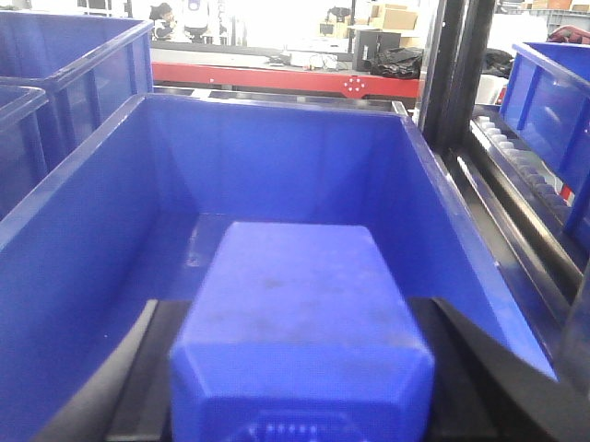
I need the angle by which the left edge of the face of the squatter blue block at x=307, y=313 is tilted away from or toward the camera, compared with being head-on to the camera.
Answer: 6° toward.
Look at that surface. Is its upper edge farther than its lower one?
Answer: Yes.
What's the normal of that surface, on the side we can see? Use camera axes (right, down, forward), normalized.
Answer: x=0.05, y=-0.91, z=-0.41
